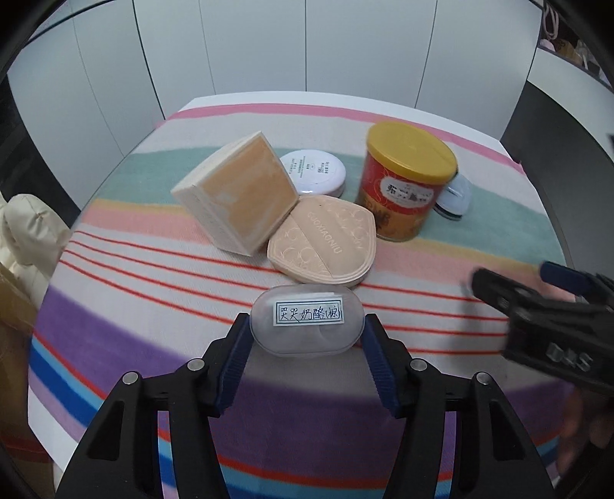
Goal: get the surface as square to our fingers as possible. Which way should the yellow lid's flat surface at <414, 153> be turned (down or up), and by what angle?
turn it 42° down

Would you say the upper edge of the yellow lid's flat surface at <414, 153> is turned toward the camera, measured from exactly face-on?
no

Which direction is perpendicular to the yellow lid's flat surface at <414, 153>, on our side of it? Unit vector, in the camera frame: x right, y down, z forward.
(-0.02, -0.49, -0.87)

